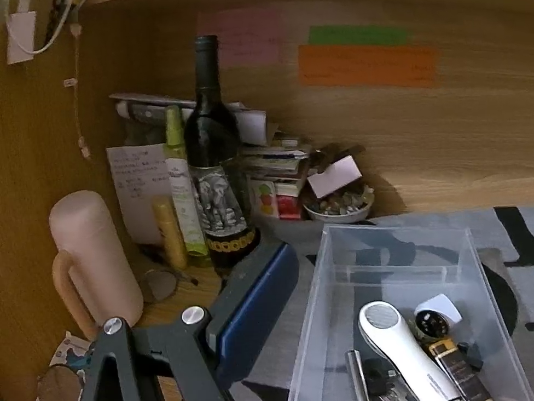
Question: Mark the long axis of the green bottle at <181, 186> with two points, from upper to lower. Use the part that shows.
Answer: <171, 105> and <200, 266>

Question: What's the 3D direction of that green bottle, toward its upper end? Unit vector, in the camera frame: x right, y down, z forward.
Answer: (-0.10, -0.91, -0.41)

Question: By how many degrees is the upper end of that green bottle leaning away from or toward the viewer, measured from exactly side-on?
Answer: 21° toward

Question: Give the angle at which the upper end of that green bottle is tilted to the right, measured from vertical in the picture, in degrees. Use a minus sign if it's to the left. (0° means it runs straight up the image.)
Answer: -10

